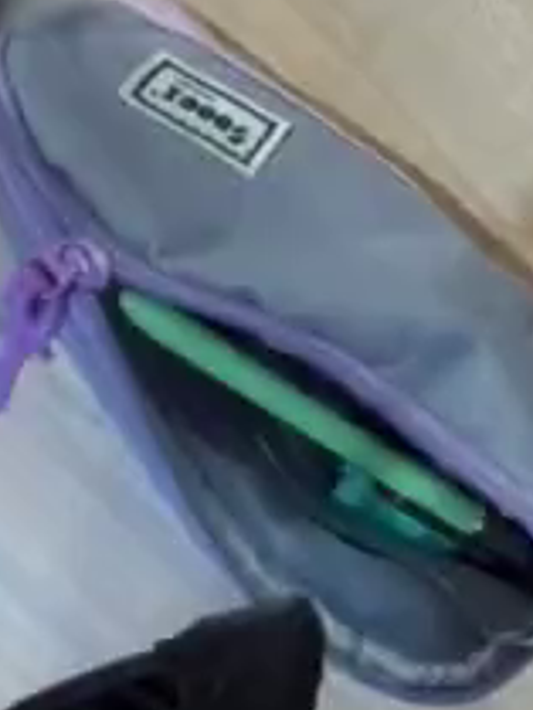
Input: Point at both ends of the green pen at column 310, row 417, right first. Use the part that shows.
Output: column 487, row 528 and column 120, row 297
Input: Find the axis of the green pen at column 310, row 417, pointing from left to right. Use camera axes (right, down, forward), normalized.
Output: [0.80, 0.52, 0.29]
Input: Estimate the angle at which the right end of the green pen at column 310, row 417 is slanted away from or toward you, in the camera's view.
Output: away by 21 degrees
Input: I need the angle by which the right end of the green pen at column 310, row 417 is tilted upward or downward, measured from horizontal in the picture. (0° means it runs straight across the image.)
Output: down by 32 degrees
